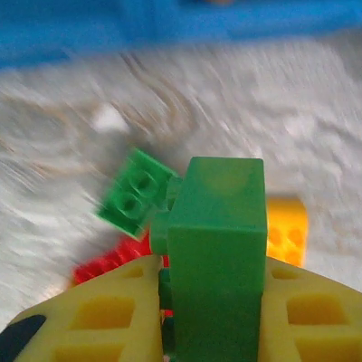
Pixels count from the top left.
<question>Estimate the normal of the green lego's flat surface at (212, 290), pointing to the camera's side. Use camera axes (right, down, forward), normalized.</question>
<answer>x=-0.17, y=0.43, z=-0.88</answer>
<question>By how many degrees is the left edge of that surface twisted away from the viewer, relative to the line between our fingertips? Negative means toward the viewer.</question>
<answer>6</answer>
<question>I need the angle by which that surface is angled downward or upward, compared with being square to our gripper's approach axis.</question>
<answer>upward by 5 degrees</answer>
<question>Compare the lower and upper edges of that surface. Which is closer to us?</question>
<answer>the upper edge</answer>
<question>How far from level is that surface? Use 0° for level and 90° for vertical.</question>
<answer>22 degrees</answer>
